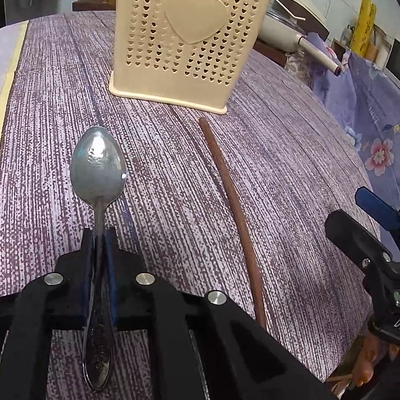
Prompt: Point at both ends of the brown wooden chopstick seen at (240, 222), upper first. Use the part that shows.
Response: (200, 118) and (261, 330)

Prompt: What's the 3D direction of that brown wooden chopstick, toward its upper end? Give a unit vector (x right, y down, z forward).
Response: [-0.24, -0.85, 0.46]

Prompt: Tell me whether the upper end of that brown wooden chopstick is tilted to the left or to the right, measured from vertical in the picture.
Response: Left.

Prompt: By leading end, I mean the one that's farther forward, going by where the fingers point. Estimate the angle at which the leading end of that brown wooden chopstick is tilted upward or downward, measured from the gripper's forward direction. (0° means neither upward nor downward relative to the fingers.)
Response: Up by 37°.

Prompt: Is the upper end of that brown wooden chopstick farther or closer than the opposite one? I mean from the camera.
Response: Farther.

